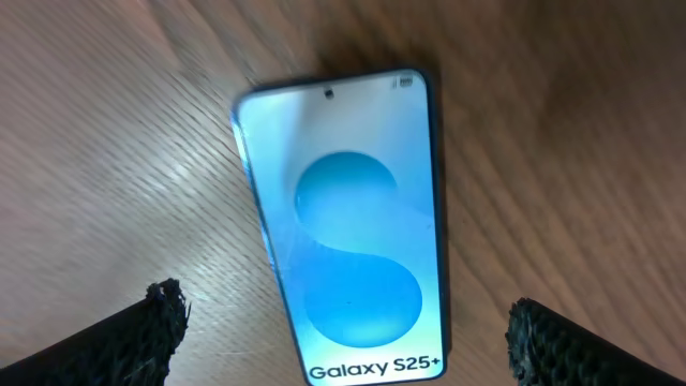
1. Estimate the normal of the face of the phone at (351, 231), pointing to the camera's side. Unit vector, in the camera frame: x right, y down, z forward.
x=0.01, y=0.38, z=-0.93
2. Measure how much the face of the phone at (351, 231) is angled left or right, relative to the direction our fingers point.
1 deg right
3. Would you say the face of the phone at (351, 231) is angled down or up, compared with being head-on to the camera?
Down
